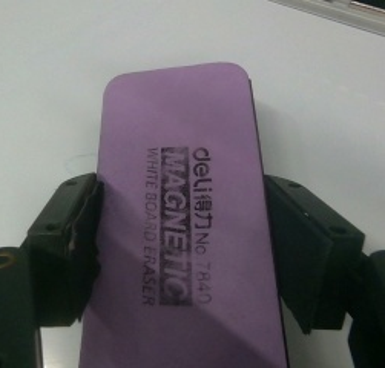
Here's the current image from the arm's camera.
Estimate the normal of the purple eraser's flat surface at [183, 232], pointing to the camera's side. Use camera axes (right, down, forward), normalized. x=-0.04, y=-0.34, z=-0.94
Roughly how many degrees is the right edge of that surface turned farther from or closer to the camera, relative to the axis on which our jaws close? Closer to the camera by 10 deg
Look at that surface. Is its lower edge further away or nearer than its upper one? Nearer
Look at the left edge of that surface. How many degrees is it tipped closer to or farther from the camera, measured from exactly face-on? Farther from the camera by 4 deg
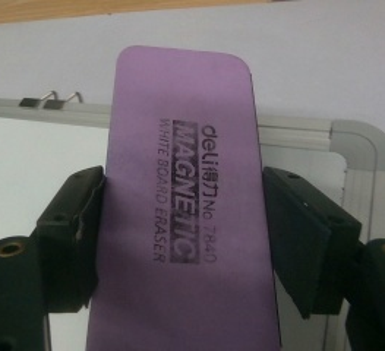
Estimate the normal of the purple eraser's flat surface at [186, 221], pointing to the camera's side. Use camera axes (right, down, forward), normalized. x=0.14, y=-0.39, z=-0.91
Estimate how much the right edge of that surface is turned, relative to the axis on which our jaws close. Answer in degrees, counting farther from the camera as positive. 1
